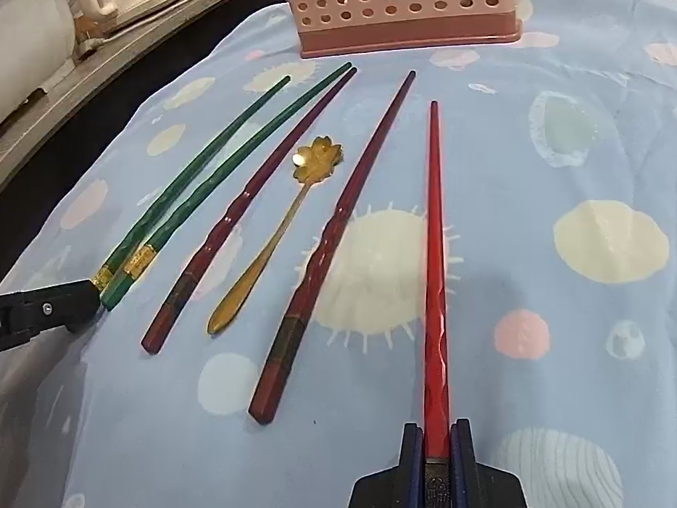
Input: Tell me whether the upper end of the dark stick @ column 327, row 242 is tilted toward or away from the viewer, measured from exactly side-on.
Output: away
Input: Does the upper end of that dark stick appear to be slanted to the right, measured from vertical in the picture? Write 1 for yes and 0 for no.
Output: 1
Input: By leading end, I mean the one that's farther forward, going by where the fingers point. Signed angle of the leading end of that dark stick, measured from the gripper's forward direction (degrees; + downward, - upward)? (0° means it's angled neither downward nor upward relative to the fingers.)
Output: -42
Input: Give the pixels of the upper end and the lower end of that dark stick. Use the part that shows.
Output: column 414, row 70 and column 257, row 422
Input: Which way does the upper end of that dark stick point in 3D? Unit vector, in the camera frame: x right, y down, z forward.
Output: (0.30, -0.73, 0.61)
